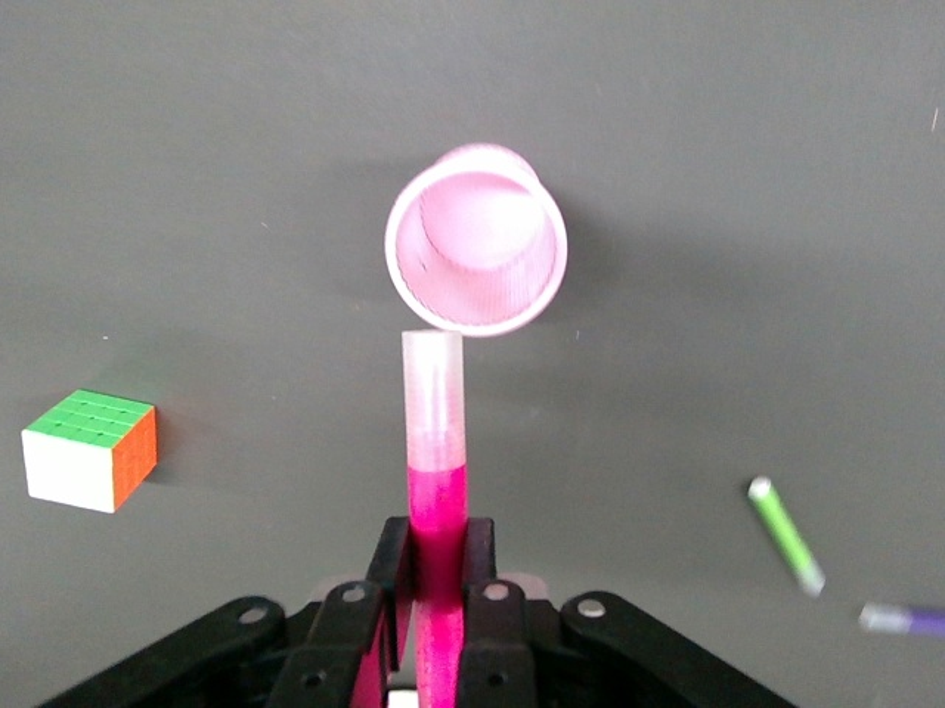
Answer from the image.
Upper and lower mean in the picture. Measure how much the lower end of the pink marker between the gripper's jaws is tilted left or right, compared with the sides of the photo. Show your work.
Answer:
Ends: lower (441, 707); upper (436, 331)
Result: 1° right.
